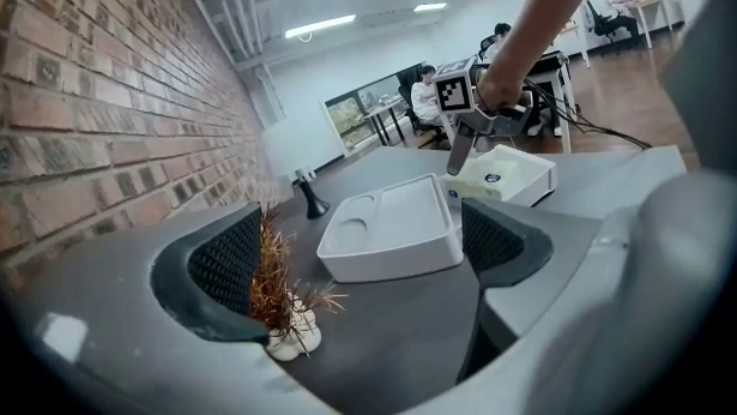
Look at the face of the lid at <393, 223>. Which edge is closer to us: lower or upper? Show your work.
Normal (right, down, forward): (-0.38, -0.77, -0.52)
Result: The lower edge.

